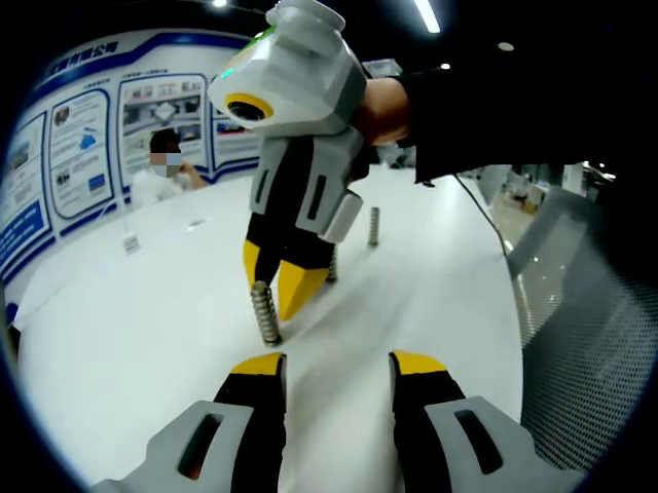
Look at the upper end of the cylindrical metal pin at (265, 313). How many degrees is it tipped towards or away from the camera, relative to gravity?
0 degrees.
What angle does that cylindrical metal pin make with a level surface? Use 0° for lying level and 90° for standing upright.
90 degrees.
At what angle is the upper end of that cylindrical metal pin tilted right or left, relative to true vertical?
0 degrees.
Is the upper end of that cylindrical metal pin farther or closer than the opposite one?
Closer.
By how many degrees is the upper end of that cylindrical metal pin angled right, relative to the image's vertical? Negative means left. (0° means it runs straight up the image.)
-14
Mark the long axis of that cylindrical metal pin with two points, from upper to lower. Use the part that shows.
(257, 281) and (273, 345)
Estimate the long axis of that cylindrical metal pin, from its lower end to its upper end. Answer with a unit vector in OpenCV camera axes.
[0.00, -0.90, -0.45]
